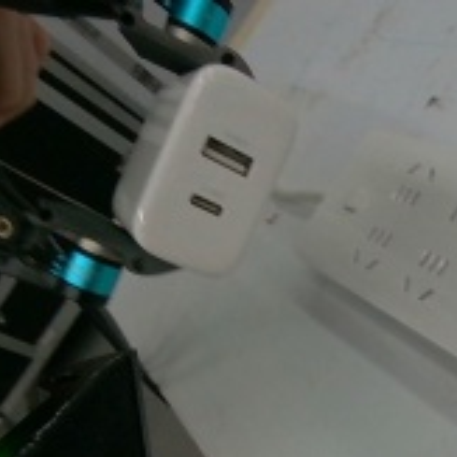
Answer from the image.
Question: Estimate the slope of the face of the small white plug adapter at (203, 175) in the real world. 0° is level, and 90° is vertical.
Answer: 72°

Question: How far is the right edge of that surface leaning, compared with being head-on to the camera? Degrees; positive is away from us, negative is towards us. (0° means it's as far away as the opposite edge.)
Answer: 6

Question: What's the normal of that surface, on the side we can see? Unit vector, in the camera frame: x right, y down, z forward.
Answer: (0.15, 0.10, -0.98)

